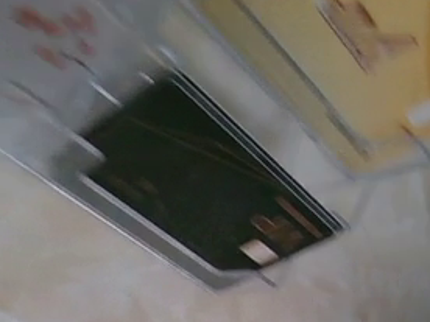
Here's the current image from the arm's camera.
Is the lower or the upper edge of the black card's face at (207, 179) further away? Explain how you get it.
Normal (right, down, forward): x=-0.04, y=0.70, z=-0.71
Result: Lower
